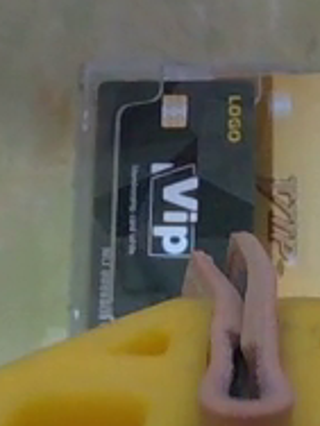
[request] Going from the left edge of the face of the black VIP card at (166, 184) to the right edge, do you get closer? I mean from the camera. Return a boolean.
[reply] True
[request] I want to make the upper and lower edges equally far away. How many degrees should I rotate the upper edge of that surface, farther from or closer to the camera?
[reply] Turn it 1 degree closer to the camera.
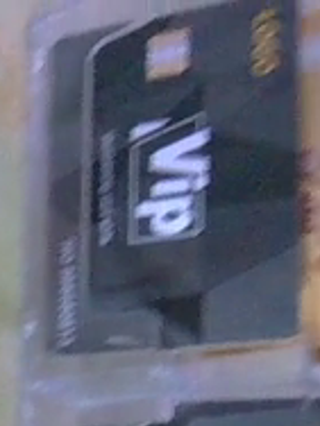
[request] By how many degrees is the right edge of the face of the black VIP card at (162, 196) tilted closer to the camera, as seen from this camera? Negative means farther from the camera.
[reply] 3
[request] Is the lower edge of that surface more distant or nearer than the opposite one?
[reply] Nearer.
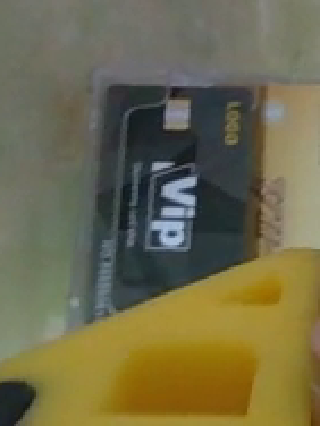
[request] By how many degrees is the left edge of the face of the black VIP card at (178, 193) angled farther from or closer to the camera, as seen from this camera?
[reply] 10 degrees farther.
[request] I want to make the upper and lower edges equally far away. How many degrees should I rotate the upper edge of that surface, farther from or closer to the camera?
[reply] Turn it 1 degree closer to the camera.
